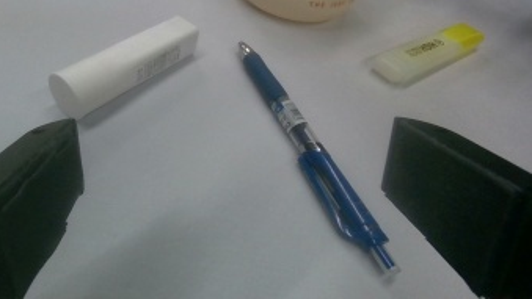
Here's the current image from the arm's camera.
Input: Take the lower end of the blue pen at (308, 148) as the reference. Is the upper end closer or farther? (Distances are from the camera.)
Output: farther
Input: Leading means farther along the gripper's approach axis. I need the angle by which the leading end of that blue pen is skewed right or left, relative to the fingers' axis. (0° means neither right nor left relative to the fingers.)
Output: 22° left
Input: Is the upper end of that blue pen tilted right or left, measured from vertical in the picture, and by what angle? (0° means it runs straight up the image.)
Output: 33° left
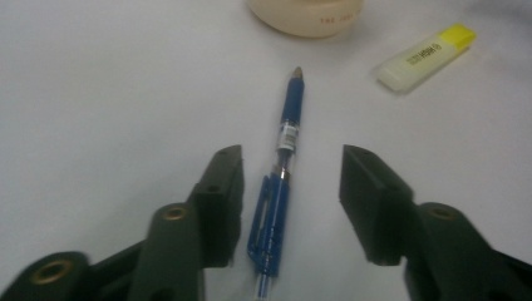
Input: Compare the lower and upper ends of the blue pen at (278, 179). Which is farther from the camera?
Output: upper
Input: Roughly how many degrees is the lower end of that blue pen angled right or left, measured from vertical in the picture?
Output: 12° left
